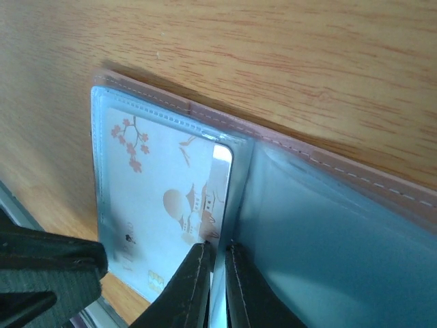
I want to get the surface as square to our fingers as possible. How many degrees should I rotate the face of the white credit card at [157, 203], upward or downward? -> Turn it downward by 7 degrees
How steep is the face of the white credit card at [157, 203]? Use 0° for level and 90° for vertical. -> 5 degrees
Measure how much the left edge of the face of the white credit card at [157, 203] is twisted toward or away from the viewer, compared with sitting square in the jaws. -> Away from the viewer by 32 degrees
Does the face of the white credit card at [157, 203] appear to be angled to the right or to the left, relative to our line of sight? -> To the left
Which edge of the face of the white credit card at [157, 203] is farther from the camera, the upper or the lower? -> The lower edge
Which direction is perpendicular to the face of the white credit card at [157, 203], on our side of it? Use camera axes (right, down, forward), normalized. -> (-0.53, 0.28, -0.80)
